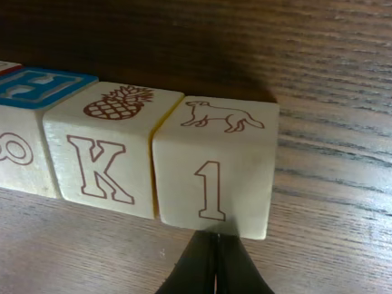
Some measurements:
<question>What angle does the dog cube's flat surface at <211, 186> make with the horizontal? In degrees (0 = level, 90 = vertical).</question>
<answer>3°</answer>
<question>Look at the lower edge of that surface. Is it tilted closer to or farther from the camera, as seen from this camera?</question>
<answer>Farther from the camera</answer>
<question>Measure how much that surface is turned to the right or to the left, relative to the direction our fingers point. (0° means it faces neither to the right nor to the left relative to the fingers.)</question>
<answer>To the left by 10°</answer>
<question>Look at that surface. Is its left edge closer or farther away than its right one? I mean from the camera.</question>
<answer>Farther away</answer>
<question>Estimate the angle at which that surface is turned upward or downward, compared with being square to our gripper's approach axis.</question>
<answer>Downward by 2°</answer>
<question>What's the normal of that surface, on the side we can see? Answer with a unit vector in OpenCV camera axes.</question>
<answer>[-0.24, 0.48, -0.84]</answer>
